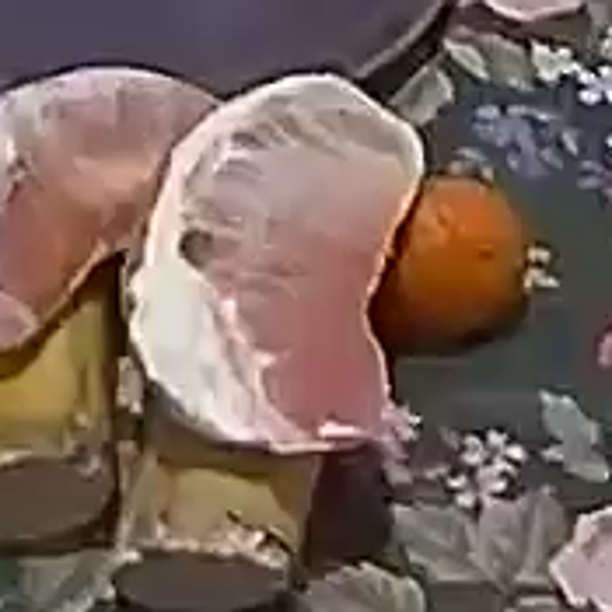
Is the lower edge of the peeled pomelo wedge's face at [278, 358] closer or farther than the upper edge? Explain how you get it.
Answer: Normal (right, down, forward): [0.33, -0.58, -0.74]
Result: Closer.
